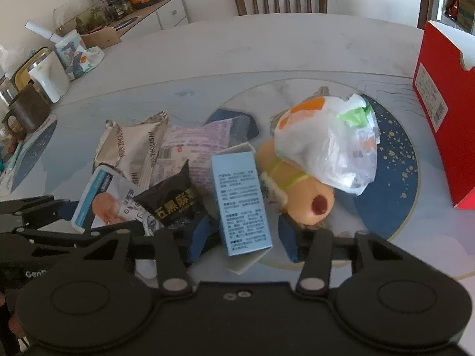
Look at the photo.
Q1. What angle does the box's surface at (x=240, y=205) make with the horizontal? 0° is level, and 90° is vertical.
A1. 25°.

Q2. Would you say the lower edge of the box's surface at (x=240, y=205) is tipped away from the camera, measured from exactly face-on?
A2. Nope.

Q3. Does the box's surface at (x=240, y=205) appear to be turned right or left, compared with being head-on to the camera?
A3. Right.

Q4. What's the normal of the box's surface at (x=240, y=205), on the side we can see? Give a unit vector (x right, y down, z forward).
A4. x=0.13, y=-0.27, z=-0.95

